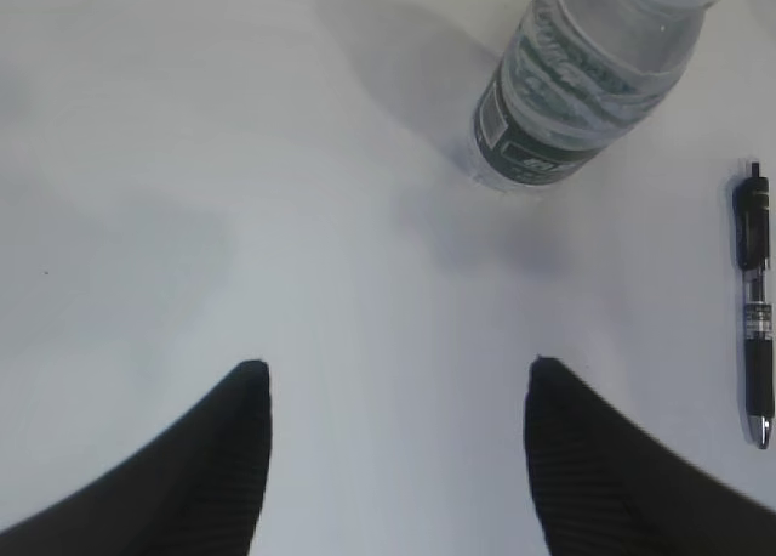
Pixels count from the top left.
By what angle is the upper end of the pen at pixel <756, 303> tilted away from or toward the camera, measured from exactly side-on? Away by 4°
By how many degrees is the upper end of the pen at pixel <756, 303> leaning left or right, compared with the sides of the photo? Left by 2°
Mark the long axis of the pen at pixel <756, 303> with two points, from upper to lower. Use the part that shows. <751, 163> and <761, 448>
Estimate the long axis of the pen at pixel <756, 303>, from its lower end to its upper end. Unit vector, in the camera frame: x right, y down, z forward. x=0.05, y=-1.00, z=0.09
